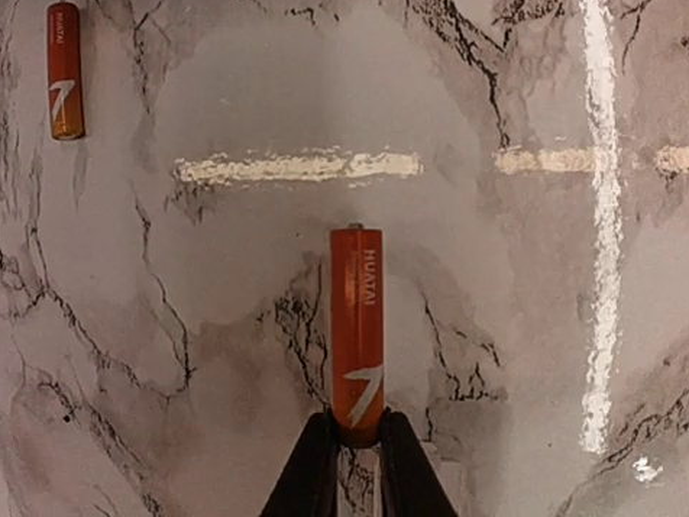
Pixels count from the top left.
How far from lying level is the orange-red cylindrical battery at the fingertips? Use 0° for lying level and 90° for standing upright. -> 10 deg.
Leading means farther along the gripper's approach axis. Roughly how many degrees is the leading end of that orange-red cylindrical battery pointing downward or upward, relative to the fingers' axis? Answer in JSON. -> {"direction": "up", "degrees": 56}
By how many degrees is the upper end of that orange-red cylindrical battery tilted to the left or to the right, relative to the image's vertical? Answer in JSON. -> {"direction": "right", "degrees": 1}
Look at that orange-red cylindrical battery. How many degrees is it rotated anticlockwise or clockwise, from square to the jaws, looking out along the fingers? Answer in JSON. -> {"direction": "clockwise", "degrees": 2}
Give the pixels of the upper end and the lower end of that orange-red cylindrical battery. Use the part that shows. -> column 359, row 226 and column 356, row 446
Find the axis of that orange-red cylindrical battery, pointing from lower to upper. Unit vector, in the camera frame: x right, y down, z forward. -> [0.02, -1.00, 0.01]
